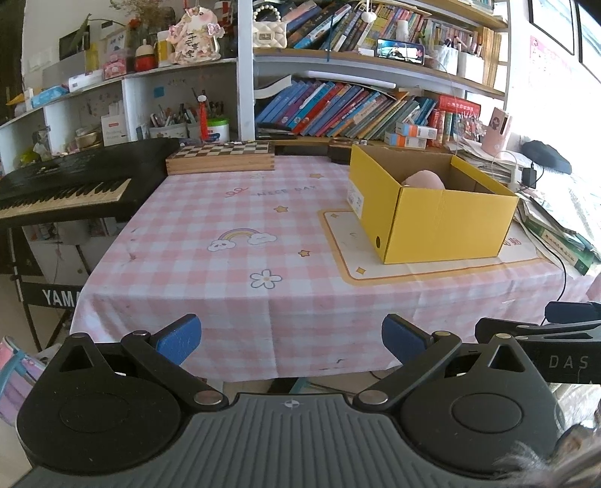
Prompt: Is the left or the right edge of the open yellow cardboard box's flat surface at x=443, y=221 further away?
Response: the right edge

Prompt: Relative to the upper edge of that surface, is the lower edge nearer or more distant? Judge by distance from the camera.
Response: more distant

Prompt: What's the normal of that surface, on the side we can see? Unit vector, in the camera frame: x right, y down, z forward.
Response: (0.11, 0.56, -0.82)

